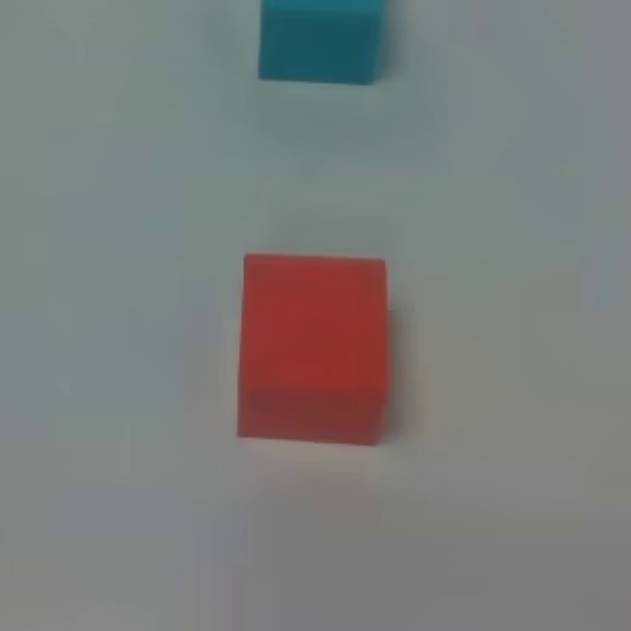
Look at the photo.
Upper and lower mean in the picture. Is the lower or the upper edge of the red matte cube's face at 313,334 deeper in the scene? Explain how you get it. Normal (right, down, forward): [0.06, -0.43, -0.90]
Result: upper
